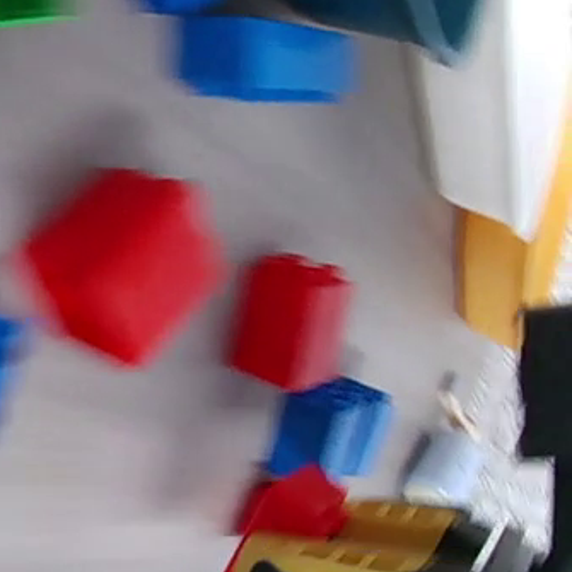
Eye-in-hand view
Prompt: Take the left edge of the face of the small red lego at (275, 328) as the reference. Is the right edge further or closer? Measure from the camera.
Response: closer

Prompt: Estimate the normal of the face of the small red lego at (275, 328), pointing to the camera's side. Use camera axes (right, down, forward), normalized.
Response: [-0.53, -0.01, -0.85]

